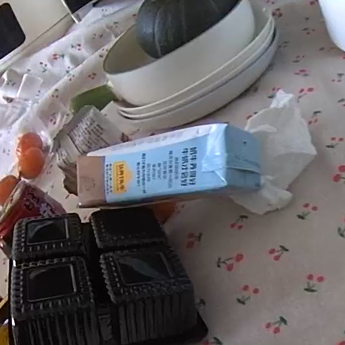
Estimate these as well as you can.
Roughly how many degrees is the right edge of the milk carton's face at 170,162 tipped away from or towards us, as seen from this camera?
Towards by 32 degrees.
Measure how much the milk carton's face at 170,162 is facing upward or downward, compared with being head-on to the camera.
Up by 10 degrees.
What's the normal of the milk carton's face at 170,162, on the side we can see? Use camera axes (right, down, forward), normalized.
x=-0.52, y=-0.12, z=-0.85
